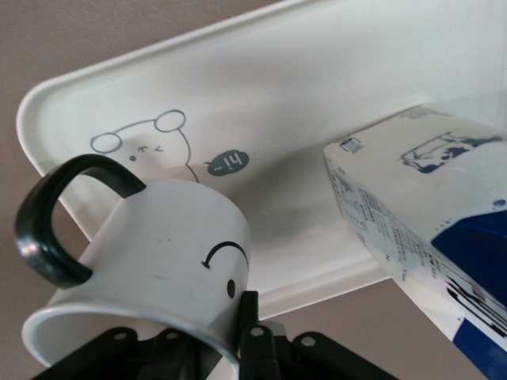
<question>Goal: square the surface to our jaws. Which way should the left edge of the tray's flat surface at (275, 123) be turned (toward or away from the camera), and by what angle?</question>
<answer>turn it 8° away from the camera</answer>
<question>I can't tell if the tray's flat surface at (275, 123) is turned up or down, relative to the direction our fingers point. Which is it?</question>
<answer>down</answer>
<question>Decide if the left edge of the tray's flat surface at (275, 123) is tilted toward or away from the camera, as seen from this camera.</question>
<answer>toward</answer>
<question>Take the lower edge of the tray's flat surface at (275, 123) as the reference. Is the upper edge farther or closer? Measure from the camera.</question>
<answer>closer</answer>
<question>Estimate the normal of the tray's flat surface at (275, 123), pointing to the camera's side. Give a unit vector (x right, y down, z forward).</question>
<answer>x=0.14, y=0.45, z=-0.88</answer>
